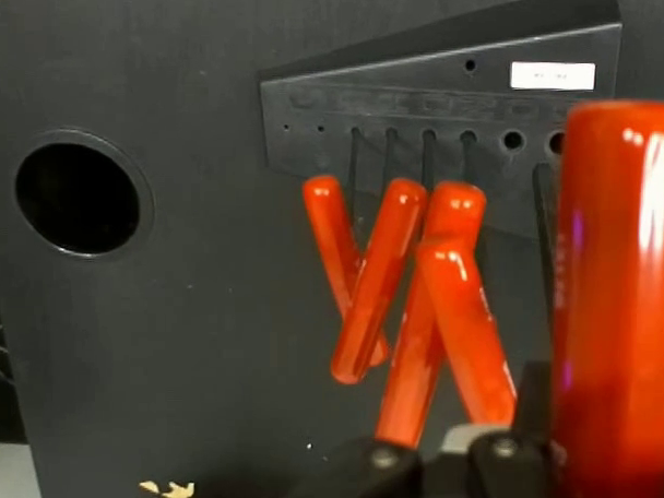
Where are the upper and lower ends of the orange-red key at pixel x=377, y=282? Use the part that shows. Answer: x=412, y=181 and x=342, y=382
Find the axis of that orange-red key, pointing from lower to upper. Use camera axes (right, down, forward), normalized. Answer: [0.26, -0.85, -0.46]
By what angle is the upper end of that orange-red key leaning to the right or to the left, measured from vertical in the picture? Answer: 19 deg to the right
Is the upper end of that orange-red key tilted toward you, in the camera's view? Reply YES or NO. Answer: YES
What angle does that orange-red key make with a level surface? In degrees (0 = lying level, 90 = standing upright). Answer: 0 deg
